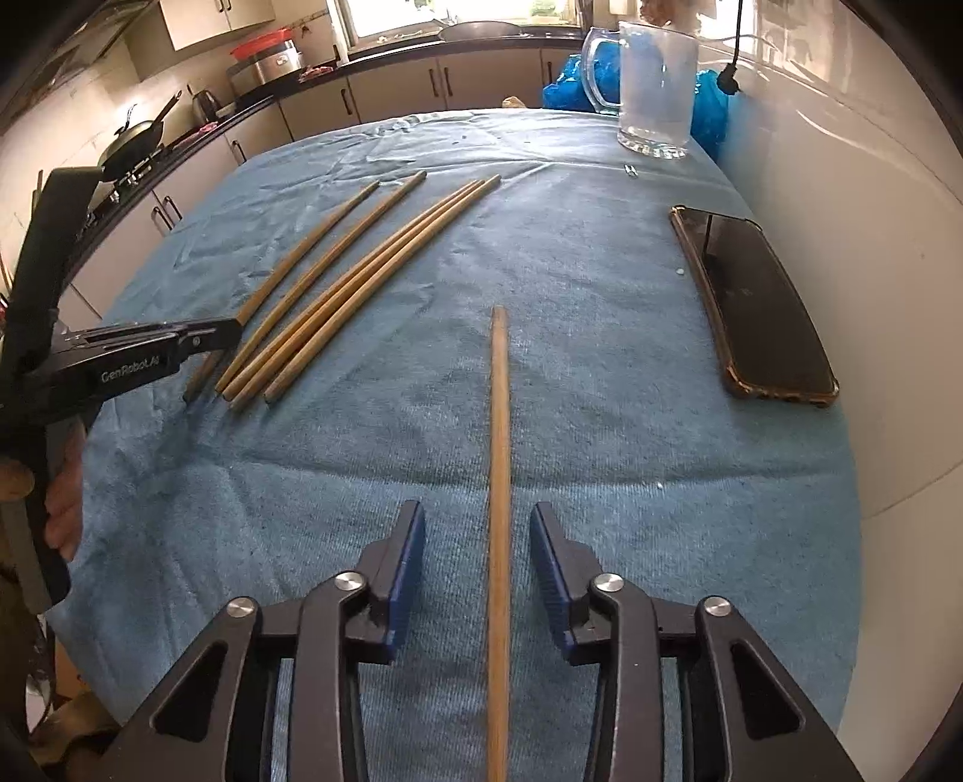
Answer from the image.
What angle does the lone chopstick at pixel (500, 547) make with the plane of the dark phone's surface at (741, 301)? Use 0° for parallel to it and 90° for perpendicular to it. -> 1 degree.
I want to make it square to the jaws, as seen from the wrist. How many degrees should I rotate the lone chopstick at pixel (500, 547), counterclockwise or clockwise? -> Turn it counterclockwise by 1 degree.
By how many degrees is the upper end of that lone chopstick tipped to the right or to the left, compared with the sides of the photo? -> 0 degrees.
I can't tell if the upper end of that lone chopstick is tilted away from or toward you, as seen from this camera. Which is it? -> Away from me.
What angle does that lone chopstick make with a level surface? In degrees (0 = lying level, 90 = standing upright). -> 1 degree.
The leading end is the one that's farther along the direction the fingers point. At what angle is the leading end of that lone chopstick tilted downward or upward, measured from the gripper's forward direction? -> Upward by 46 degrees.
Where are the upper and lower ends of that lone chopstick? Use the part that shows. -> (496, 305) and (495, 781)
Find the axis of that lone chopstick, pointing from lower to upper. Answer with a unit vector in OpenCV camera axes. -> x=0.01, y=-0.84, z=0.55
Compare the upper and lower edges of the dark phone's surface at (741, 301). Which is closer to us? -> The lower edge.
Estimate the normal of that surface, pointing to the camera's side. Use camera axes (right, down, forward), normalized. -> x=-0.16, y=-0.52, z=-0.84
